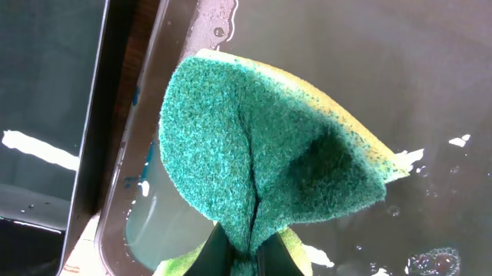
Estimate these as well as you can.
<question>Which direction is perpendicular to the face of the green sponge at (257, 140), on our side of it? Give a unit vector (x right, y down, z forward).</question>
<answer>[-0.12, -0.07, -0.99]</answer>
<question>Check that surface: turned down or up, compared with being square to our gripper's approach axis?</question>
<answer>up</answer>
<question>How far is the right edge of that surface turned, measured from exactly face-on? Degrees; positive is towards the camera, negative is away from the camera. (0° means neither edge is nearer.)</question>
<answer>4</answer>
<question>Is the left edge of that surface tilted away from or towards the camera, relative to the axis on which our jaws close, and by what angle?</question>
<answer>away by 7°</answer>
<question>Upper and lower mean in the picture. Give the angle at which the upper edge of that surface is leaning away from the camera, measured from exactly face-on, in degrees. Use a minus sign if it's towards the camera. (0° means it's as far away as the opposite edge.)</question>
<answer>3</answer>
